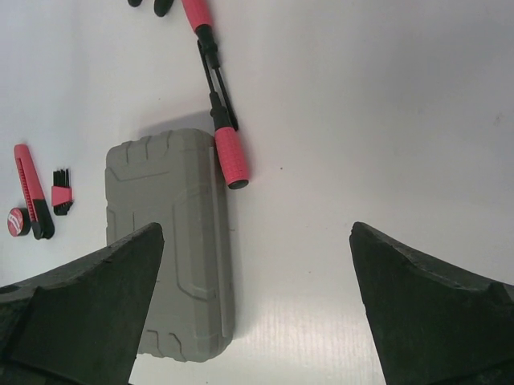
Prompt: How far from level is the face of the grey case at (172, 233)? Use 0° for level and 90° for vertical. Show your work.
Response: Normal (right, down, forward): [-0.44, -0.05, -0.90]
Up: [-0.47, -0.03, -0.88]
Result: 2°.

